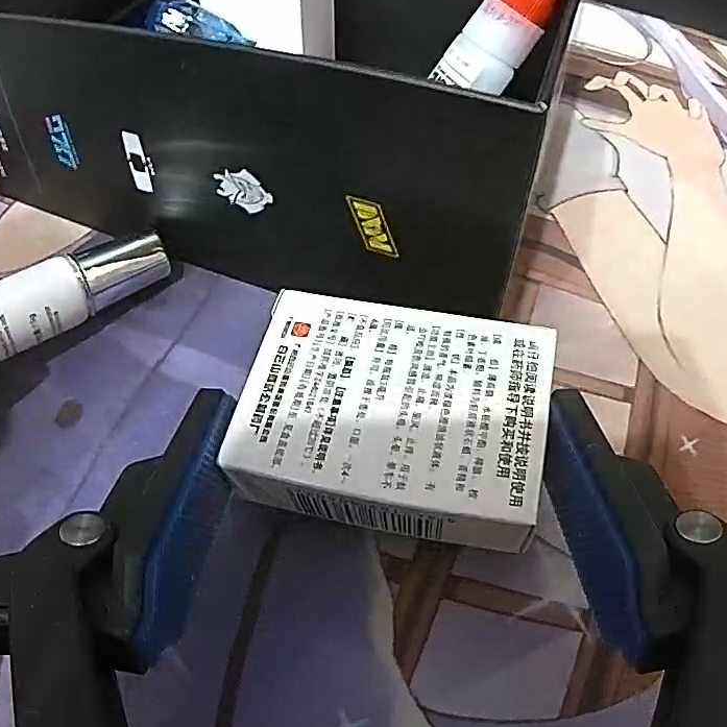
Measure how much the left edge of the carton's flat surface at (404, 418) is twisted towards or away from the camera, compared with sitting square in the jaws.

away from the camera by 2 degrees

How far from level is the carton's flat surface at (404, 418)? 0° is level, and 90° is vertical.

4 degrees

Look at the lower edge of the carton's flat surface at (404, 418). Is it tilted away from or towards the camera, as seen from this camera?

towards the camera

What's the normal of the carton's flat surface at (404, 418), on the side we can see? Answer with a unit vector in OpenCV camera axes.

[-0.06, -0.52, -0.85]

